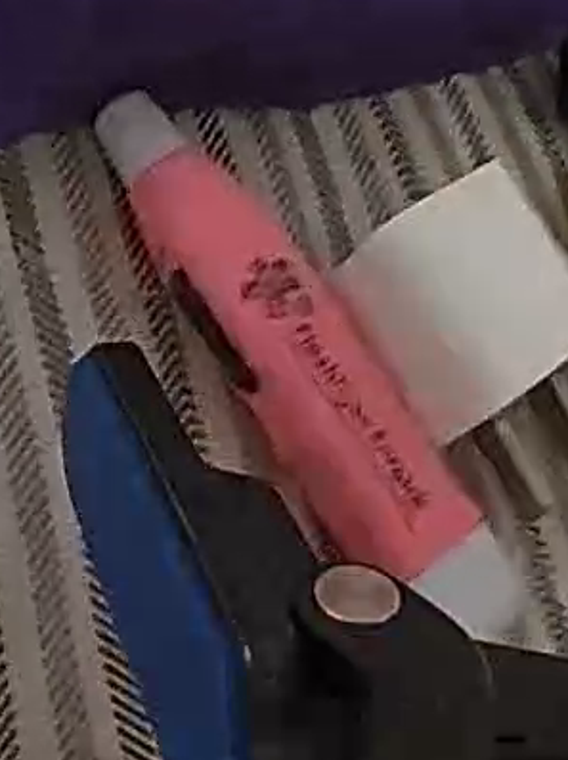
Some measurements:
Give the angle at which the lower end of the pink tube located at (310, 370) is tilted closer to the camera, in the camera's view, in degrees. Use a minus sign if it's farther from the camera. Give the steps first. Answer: Ends: lower (488, 646); upper (117, 99)
Axis, upper to lower (right, down, forward): [0.57, 0.82, -0.06]
Result: 3
